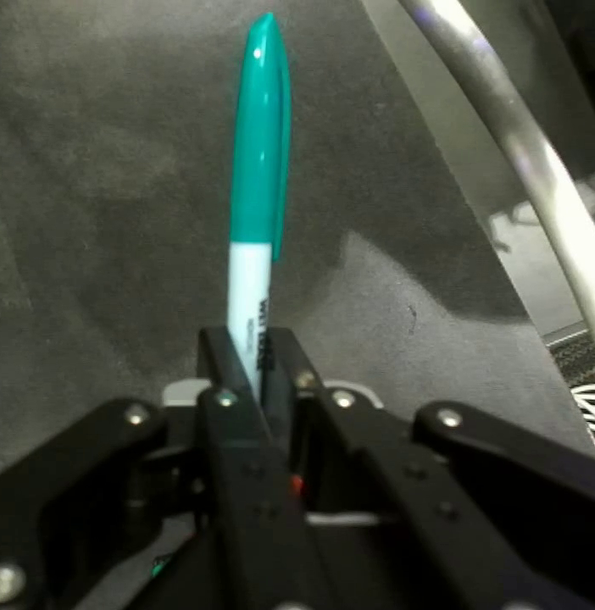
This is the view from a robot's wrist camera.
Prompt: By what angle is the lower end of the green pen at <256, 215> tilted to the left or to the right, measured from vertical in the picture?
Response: 4 degrees to the left.

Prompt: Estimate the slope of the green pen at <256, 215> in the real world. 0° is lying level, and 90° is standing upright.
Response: 9 degrees.

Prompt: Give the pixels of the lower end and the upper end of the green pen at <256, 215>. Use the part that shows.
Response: <242, 398> and <270, 13>

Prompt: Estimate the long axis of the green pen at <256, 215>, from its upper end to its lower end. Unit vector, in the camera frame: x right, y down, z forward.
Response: [-0.07, 1.00, 0.04]

